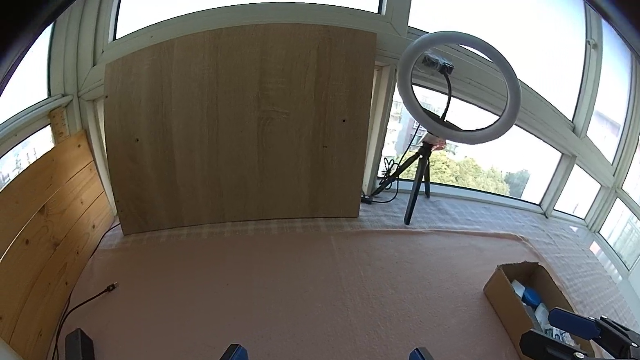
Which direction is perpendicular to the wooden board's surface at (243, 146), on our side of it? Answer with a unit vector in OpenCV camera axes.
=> [0.16, 0.24, -0.96]
